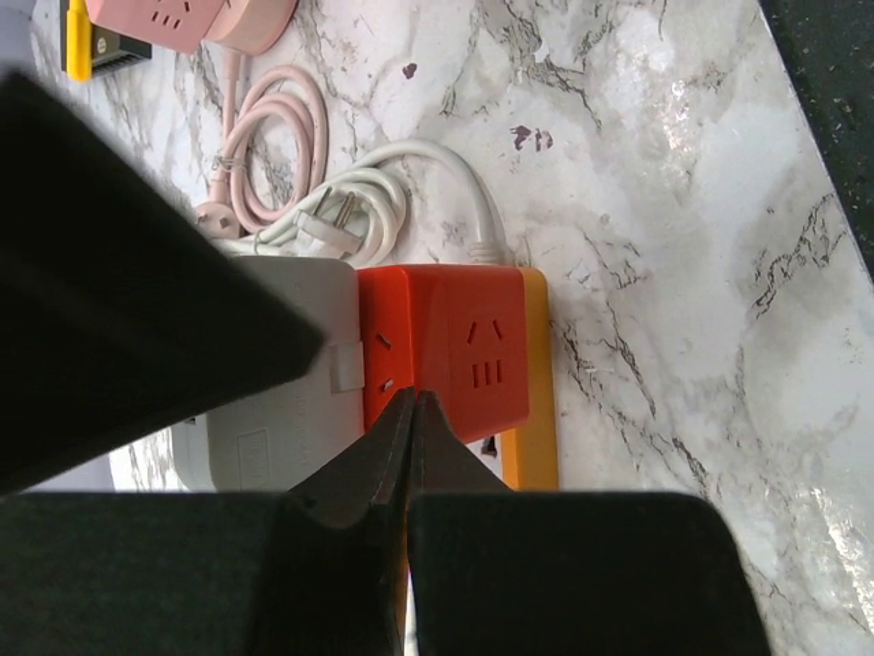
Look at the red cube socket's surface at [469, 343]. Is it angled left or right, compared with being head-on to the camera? Right.
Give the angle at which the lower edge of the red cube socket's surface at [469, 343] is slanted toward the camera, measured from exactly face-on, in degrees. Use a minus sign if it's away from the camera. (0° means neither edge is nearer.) 0
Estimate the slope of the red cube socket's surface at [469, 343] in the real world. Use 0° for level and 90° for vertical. 83°.
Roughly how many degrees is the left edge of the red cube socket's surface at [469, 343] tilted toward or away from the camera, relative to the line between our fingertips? 42° toward.
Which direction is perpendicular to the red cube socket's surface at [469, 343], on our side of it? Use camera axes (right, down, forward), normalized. x=0.66, y=-0.02, z=-0.75
